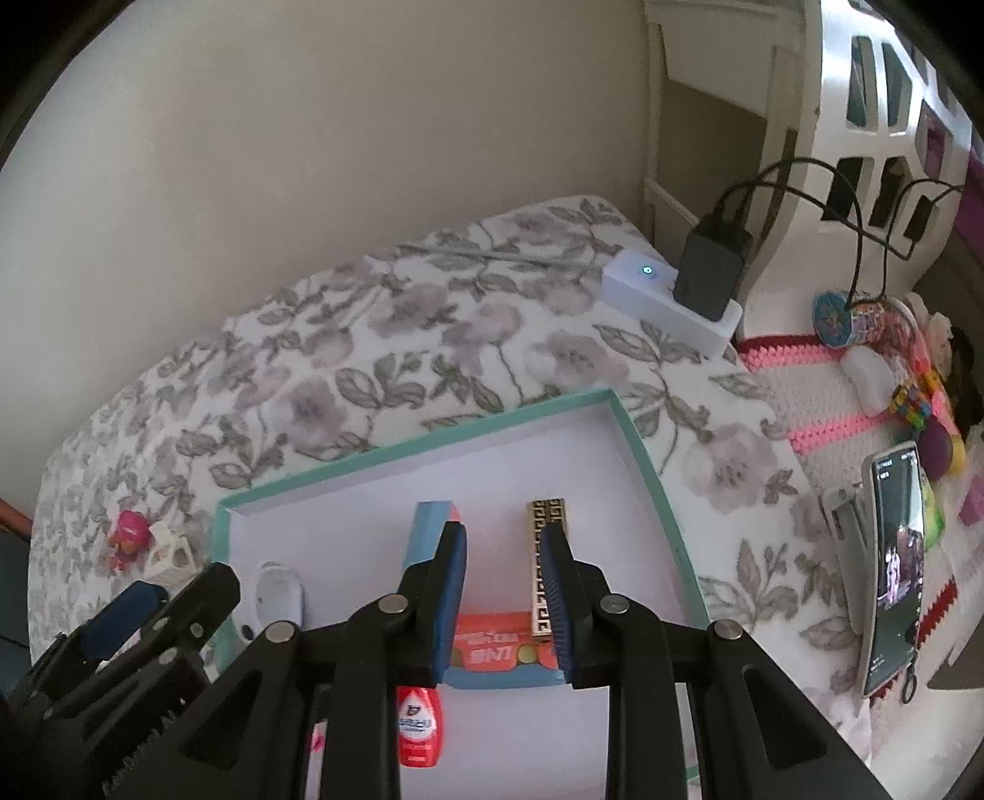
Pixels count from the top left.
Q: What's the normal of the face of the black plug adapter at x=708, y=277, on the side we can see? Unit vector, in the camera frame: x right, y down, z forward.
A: (-0.59, 0.74, -0.32)
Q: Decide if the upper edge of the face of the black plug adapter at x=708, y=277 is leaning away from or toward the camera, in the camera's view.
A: toward the camera
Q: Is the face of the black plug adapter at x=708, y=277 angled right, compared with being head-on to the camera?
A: no
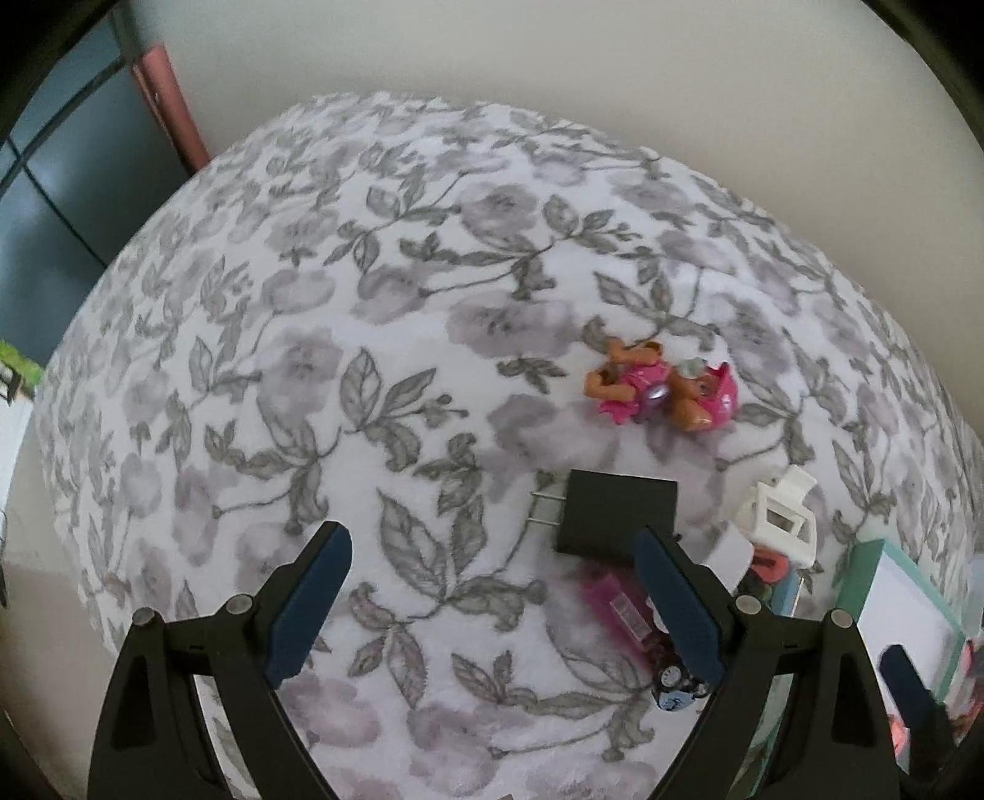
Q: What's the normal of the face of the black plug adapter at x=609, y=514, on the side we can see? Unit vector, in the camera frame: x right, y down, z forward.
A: (-0.13, -0.42, -0.90)
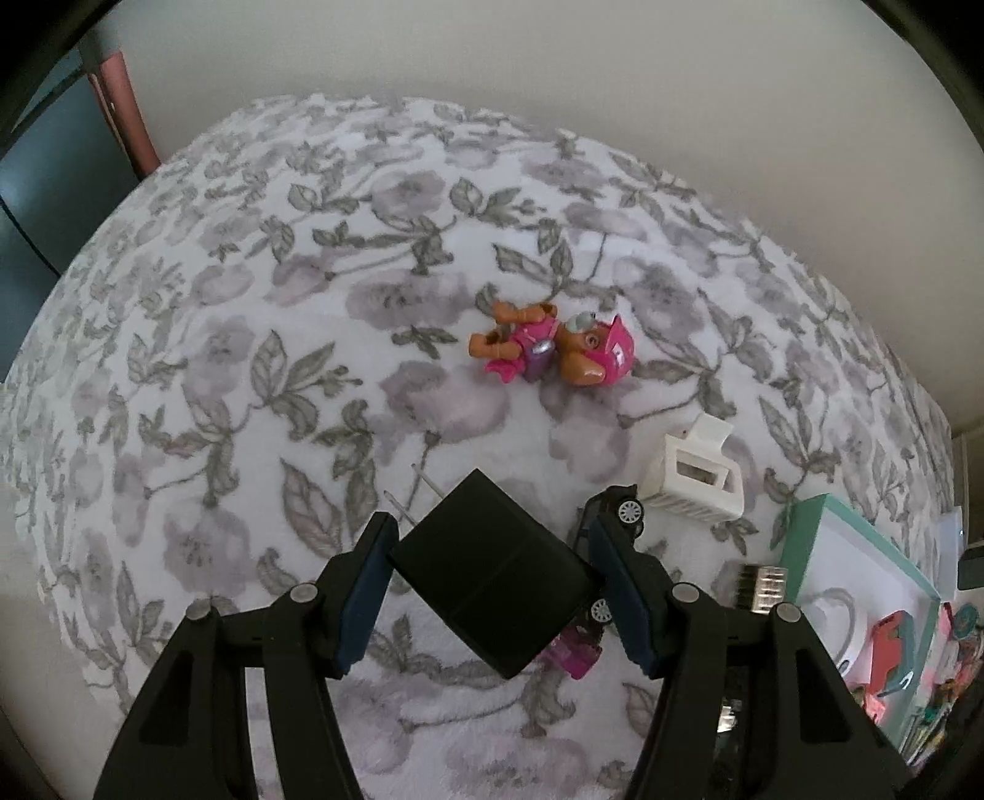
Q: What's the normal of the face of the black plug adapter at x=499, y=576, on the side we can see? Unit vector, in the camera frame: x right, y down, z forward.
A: (-0.01, -0.40, -0.92)
